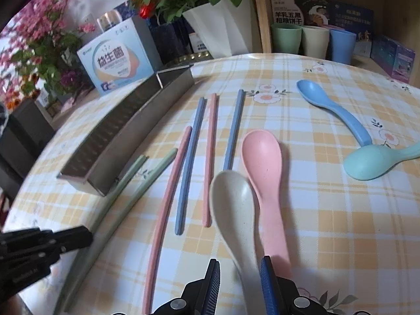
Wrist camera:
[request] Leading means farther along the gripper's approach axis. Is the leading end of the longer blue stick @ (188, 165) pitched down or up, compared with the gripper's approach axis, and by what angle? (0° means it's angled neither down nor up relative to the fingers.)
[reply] Up by 47 deg
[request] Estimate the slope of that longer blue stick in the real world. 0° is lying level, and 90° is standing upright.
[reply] 0 deg
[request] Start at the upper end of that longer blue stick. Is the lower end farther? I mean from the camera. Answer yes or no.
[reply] No
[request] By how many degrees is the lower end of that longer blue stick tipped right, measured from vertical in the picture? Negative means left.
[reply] -11
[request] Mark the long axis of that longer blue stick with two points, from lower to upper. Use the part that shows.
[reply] (177, 235) and (204, 97)
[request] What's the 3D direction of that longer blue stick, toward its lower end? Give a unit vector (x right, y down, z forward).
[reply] [-0.07, 0.70, -0.71]
